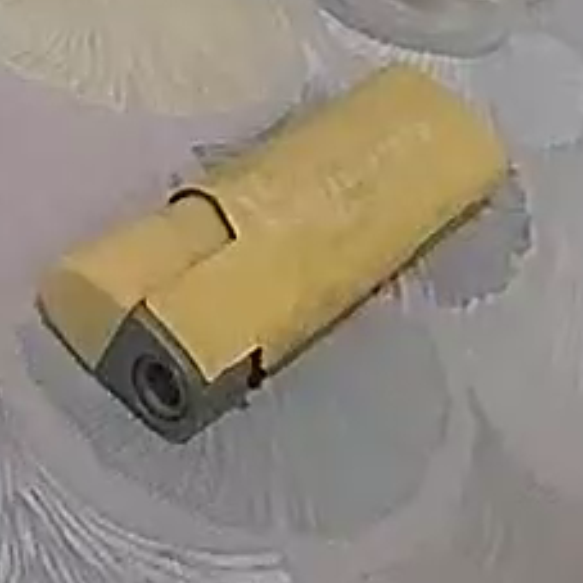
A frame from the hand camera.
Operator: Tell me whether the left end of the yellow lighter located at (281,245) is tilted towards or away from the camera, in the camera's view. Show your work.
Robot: Ends: left (81,387); right (478,101)
Axis, right to left (right, down, forward): (-0.54, 0.40, -0.74)
Result: towards
